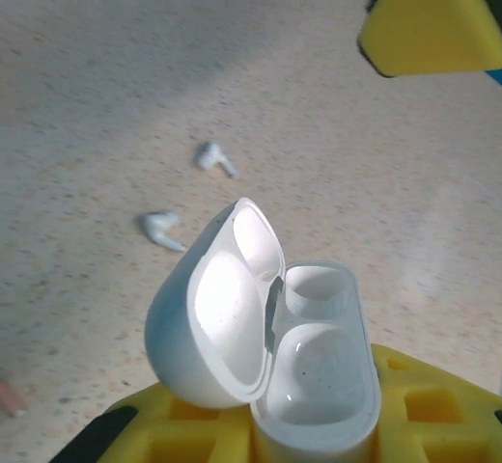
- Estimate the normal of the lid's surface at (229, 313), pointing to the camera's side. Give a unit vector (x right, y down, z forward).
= (0.85, -0.41, -0.32)
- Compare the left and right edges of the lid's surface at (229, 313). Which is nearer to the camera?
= the left edge
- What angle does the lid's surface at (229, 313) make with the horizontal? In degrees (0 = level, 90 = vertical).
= 49 degrees
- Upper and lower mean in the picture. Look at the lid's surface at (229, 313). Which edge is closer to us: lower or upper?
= the lower edge
